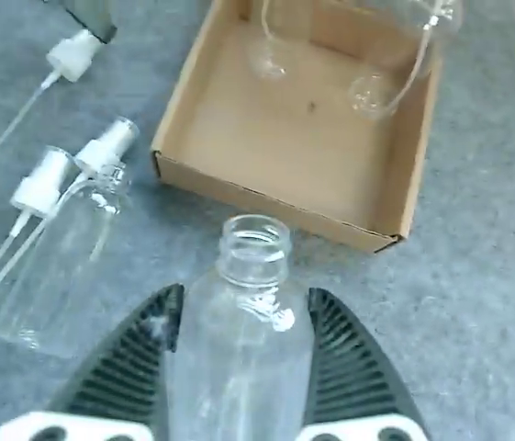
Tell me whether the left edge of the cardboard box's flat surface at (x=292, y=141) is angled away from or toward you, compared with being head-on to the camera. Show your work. Normal (right, down, forward): x=0.11, y=-0.31, z=-0.95
Result: Toward
